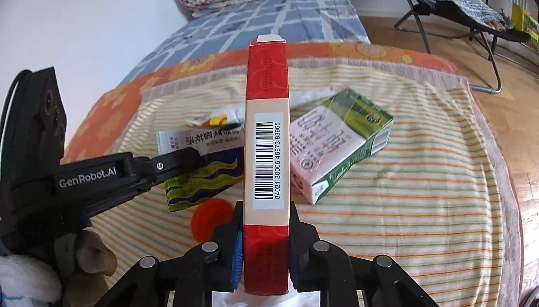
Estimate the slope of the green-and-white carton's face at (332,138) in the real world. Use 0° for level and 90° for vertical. 3°.
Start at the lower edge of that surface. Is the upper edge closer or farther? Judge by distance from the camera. Farther.
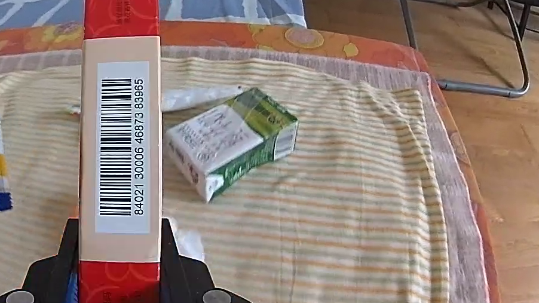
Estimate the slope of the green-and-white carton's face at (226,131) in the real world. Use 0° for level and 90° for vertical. 3°.
